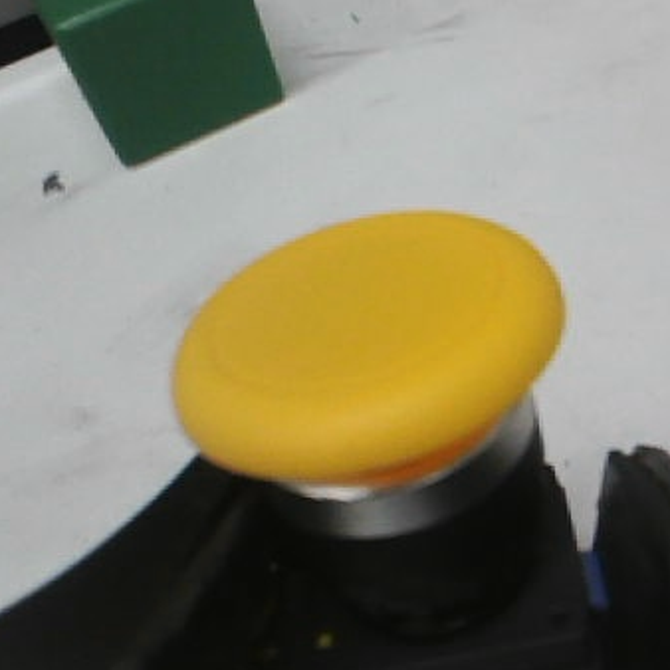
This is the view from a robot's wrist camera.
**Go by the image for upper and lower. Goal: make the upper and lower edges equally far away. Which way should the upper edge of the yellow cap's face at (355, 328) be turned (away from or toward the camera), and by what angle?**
Turn it toward the camera by 52 degrees

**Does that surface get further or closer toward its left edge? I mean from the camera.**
Further

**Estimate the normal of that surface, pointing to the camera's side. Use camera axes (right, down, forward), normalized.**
(-0.24, -0.77, -0.59)

